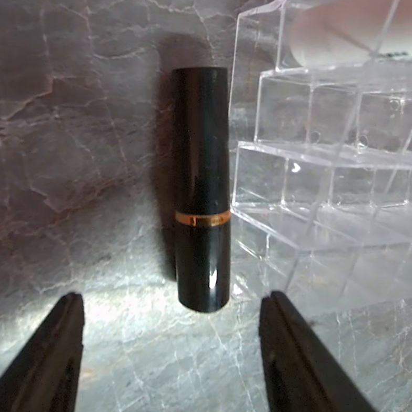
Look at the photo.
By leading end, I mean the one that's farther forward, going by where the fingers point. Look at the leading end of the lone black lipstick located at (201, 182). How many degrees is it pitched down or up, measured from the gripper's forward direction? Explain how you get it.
Ends: upper (200, 67); lower (202, 312)
Axis, lower to upper (right, down, forward): [0.00, -0.95, -0.30]
Fingers: [-0.08, -0.66, 0.75]
Result: Up by 66 deg.
